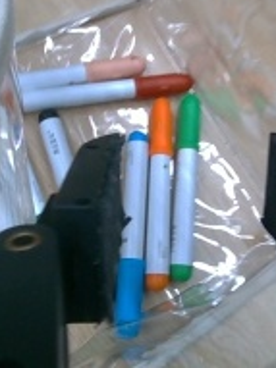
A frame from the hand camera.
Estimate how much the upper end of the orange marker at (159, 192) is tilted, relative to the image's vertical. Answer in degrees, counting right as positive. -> 1
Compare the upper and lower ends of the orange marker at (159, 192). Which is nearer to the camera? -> lower
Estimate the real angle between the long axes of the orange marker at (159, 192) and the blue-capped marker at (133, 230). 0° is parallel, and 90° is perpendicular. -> 2 degrees
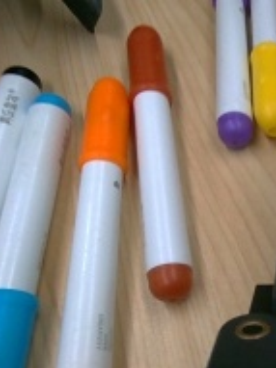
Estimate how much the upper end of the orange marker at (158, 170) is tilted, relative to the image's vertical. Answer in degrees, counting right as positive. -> -7
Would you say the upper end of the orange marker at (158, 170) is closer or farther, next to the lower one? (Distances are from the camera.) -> farther
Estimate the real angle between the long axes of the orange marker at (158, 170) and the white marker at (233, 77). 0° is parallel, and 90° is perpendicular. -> 9 degrees
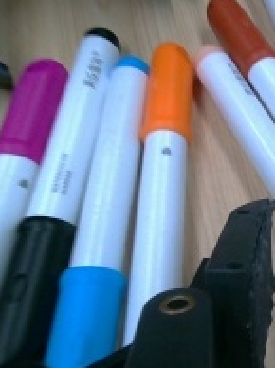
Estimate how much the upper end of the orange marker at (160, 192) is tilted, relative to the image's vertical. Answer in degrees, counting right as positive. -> 5
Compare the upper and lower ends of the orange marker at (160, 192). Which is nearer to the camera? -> lower
